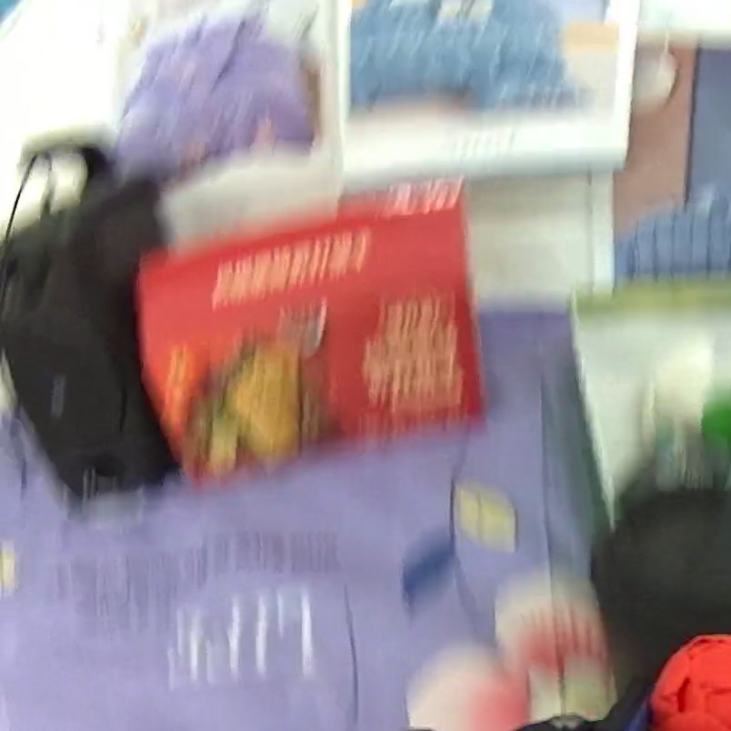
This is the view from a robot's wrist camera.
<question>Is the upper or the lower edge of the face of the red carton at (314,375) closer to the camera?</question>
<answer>the upper edge</answer>
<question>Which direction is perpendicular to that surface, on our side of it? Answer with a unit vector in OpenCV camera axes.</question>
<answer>x=-0.07, y=0.47, z=-0.88</answer>
